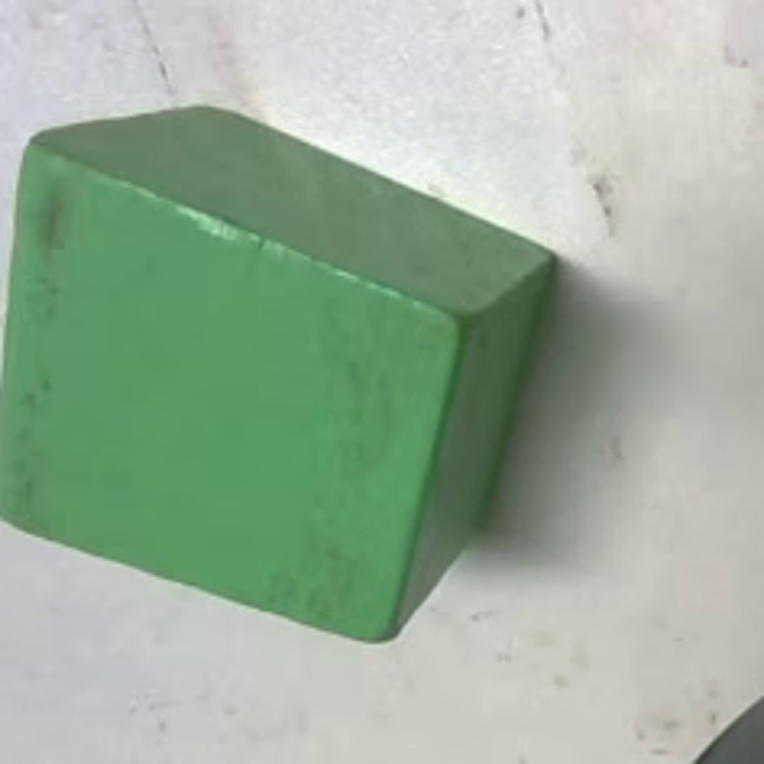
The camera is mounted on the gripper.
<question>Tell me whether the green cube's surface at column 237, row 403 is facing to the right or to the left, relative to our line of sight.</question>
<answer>Left.</answer>
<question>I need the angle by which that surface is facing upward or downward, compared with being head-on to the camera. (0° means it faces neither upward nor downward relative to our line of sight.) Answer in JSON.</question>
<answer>{"direction": "down", "degrees": 17}</answer>
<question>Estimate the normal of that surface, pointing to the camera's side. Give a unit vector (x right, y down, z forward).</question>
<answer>[-0.30, 0.25, -0.92]</answer>
